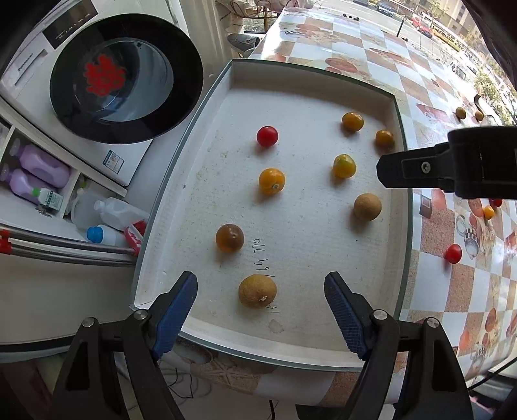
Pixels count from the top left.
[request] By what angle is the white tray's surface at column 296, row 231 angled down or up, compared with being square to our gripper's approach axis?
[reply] 29 deg up
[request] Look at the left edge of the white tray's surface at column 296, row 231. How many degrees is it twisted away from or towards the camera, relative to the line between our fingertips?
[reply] 4 deg away from the camera
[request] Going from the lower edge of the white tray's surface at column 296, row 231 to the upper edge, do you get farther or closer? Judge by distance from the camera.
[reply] Farther
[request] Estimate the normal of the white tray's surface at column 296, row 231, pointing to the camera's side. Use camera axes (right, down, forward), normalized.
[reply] [-0.06, -0.29, -0.96]
